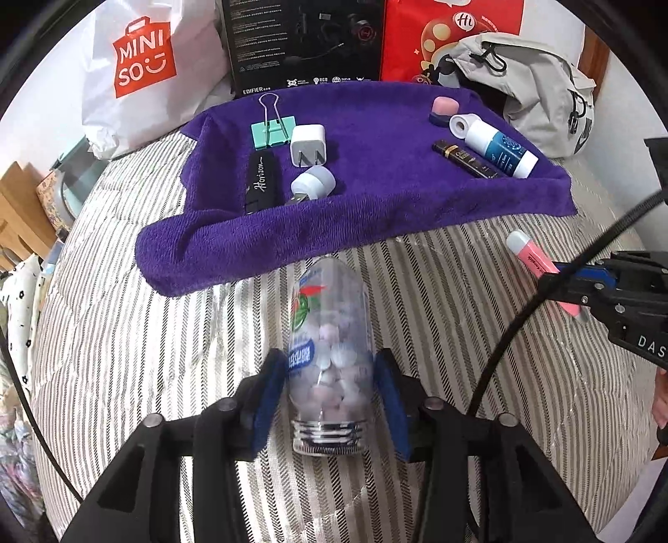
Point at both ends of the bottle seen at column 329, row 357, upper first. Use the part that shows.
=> column 329, row 257 and column 330, row 455
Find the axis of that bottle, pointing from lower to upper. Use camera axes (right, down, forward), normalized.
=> (-0.01, -0.91, 0.41)
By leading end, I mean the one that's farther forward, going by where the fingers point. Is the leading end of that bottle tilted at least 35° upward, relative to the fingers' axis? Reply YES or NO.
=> YES
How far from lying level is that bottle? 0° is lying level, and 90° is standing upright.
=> 8°
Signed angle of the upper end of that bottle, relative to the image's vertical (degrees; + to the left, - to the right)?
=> 0
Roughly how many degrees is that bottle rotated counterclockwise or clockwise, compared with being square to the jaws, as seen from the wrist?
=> 1° counterclockwise
